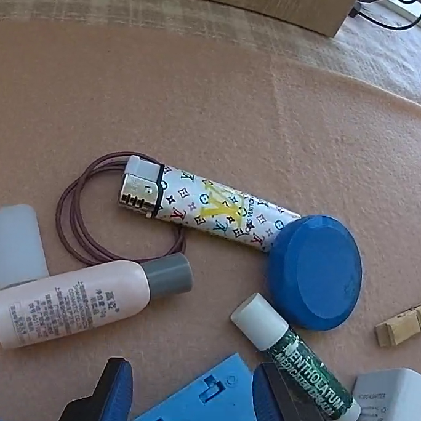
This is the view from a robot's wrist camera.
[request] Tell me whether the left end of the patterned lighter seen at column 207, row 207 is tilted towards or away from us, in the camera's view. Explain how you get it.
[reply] Ends: left column 122, row 179; right column 292, row 237
Axis, right to left (right, down, forward): x=-0.92, y=-0.31, z=-0.25
Result: Towards us
